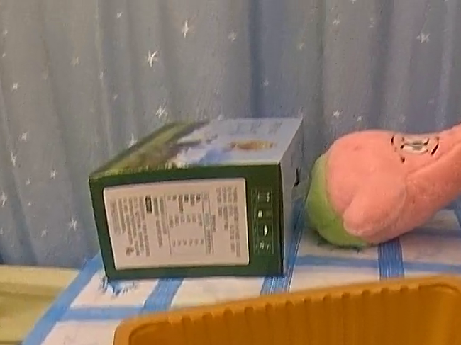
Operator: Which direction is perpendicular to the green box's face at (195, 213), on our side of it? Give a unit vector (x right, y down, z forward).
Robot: [-0.20, 0.24, -0.95]
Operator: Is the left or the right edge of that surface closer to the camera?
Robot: right
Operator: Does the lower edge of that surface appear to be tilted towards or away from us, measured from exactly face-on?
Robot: away
